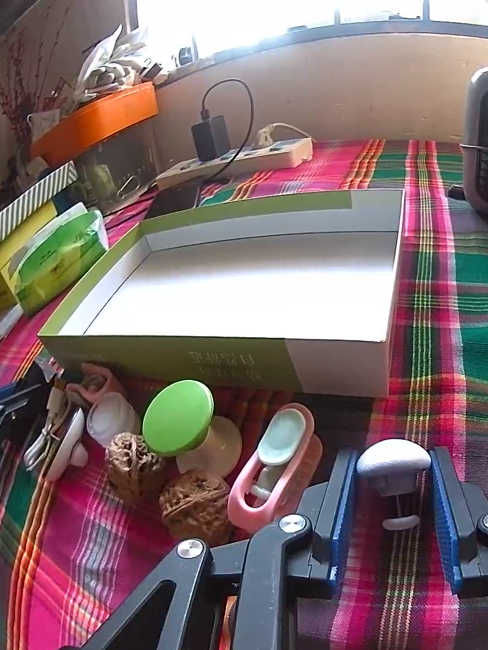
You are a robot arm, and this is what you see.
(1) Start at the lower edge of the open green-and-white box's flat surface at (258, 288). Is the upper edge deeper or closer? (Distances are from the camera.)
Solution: Deeper
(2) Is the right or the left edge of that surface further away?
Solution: Left
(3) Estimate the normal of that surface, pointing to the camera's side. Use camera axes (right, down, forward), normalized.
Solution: (-0.33, -0.71, -0.62)
